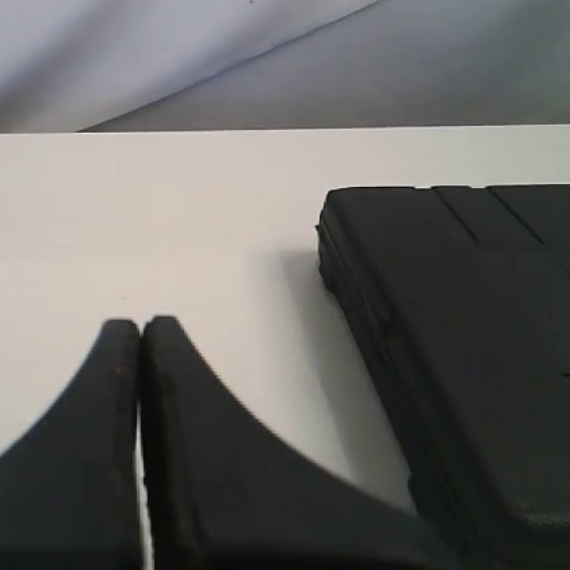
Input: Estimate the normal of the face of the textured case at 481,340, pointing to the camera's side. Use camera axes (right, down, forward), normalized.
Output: [0.11, -0.81, -0.58]
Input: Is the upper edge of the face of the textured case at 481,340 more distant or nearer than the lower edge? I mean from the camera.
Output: More distant
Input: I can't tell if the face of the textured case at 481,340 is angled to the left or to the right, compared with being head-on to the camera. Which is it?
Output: Right
